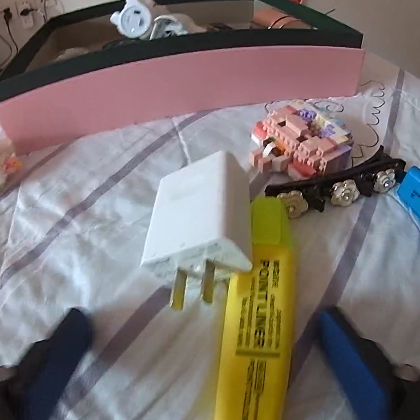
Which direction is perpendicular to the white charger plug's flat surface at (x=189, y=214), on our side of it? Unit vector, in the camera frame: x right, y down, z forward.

[-0.53, -0.58, -0.61]

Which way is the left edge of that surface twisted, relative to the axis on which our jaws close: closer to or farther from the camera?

farther

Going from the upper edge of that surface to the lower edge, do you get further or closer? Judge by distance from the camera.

closer

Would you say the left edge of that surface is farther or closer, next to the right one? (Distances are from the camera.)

farther

